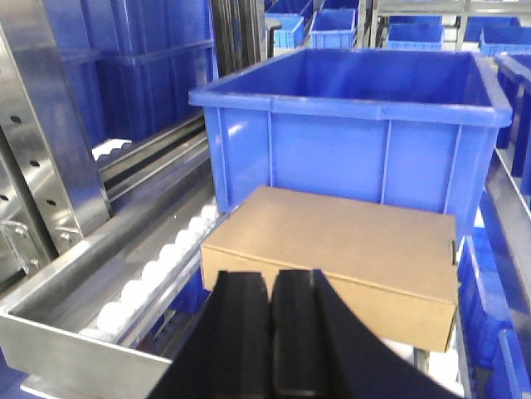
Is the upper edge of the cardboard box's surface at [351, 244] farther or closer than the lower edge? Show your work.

Normal (right, down, forward): (-0.05, -0.89, -0.46)
Result: Farther

